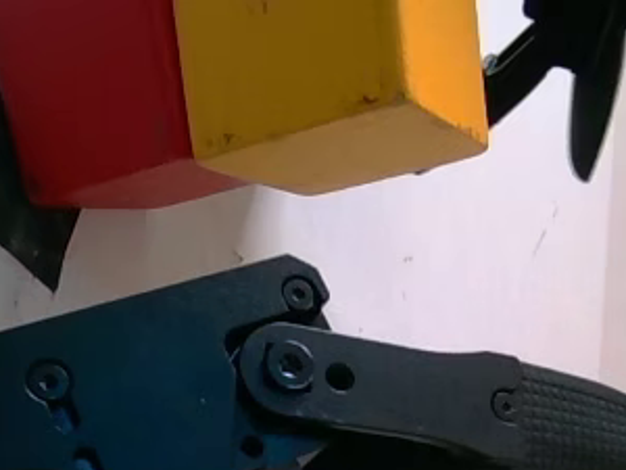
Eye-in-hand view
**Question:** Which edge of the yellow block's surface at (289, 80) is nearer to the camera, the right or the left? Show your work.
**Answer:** Normal (right, down, forward): x=-0.54, y=-0.01, z=-0.84
Result: Right.

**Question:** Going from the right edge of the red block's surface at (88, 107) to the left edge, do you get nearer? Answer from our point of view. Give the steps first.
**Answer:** Normal (right, down, forward): x=-0.53, y=0.05, z=-0.85
Result: No.

